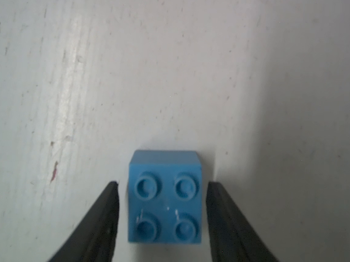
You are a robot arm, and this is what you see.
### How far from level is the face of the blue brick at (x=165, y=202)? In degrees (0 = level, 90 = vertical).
4 degrees

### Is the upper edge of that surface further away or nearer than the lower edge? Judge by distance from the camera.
Nearer

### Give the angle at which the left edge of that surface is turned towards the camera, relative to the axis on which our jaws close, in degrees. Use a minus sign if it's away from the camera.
-1

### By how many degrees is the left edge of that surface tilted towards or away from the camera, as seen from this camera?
0 degrees

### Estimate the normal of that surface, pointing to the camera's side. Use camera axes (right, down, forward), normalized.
(0.05, 0.14, -0.99)

